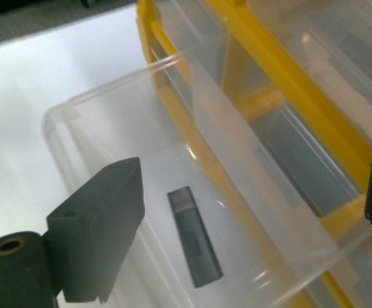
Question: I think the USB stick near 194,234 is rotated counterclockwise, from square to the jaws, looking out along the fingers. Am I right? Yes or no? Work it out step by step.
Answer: Ends: upper 178,189; lower 211,282
Axis, lower to upper (right, down, forward): [-0.33, -0.85, 0.40]
Fingers: [0.14, -0.31, 0.94]
Result: yes

